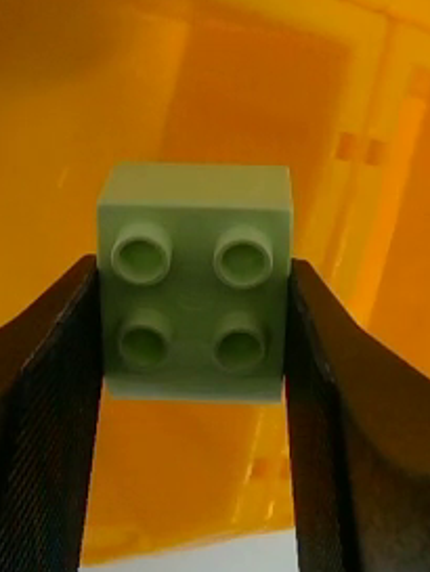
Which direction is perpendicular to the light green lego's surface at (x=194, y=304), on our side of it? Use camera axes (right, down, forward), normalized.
(-0.08, 0.46, -0.88)
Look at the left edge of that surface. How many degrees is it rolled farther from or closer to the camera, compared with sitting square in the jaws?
farther by 3°
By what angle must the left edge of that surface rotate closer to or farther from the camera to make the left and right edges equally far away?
turn it closer to the camera by 7°
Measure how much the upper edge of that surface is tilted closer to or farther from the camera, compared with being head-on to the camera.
closer by 29°
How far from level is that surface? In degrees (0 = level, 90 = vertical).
38°
